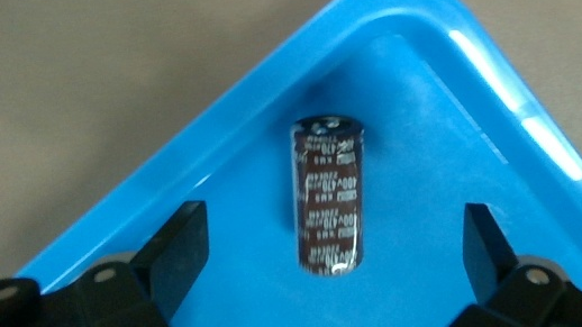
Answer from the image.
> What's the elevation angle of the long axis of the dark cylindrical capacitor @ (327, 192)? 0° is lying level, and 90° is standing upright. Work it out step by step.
Ends: upper (325, 115); lower (330, 276)
Axis, lower to upper (right, down, forward): (-0.06, -0.92, -0.39)
Up: (-0.07, 0.39, -0.92)
Result: 0 degrees.
